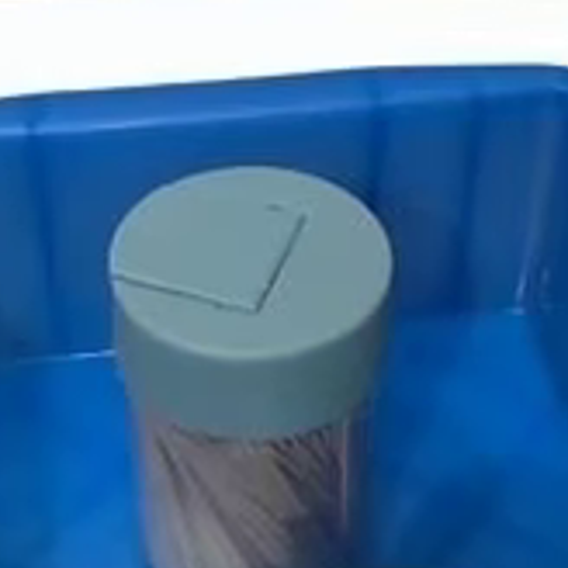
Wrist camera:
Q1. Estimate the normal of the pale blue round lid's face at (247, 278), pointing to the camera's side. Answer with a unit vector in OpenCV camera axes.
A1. (0.05, -0.71, -0.70)

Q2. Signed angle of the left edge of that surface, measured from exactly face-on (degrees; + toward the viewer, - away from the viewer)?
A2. 3

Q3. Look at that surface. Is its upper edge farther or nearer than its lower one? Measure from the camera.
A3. farther

